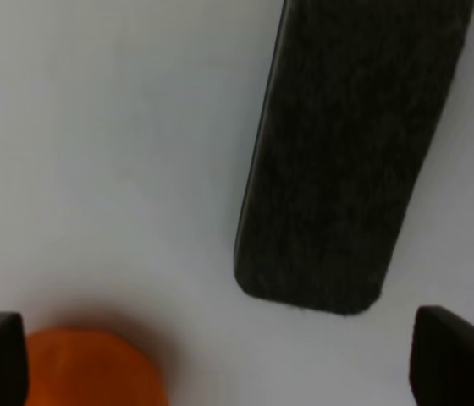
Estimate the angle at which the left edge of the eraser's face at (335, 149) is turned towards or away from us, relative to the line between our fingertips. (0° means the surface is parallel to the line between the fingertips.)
Away by 4°
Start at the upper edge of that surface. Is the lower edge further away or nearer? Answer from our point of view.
Further away
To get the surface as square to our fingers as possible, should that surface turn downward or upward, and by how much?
Turn it up by 1°
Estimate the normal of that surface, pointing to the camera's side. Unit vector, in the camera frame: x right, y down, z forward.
(0.02, 0.40, -0.92)
